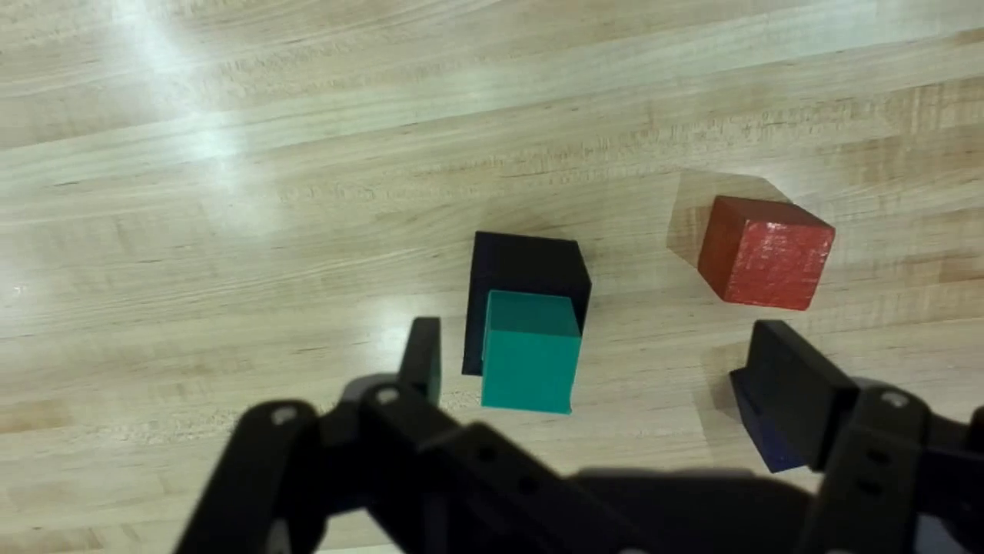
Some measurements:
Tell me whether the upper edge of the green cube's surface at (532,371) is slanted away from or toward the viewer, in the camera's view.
toward
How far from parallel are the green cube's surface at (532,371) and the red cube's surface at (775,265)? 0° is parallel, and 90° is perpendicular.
4°
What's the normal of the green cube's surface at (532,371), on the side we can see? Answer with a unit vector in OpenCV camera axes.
x=-0.05, y=0.35, z=-0.94
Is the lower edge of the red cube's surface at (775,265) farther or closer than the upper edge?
farther
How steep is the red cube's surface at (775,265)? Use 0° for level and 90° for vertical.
4°
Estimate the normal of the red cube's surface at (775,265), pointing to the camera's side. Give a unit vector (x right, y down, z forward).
x=-0.10, y=0.38, z=-0.92
